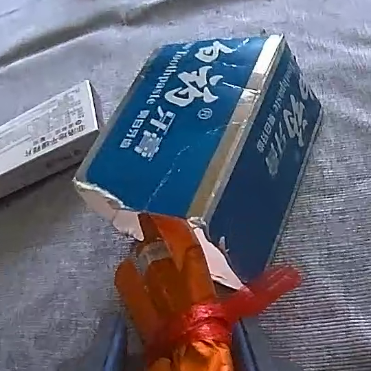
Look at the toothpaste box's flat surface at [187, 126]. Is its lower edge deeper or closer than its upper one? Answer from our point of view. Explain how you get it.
Normal (right, down, forward): (-0.31, -0.55, -0.77)
Result: Closer.
